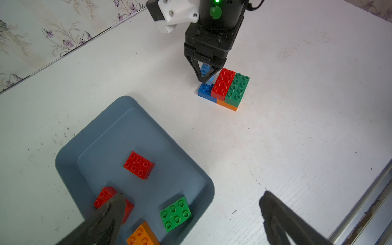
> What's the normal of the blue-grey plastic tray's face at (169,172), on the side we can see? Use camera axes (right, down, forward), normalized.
(-0.07, -0.35, -0.93)
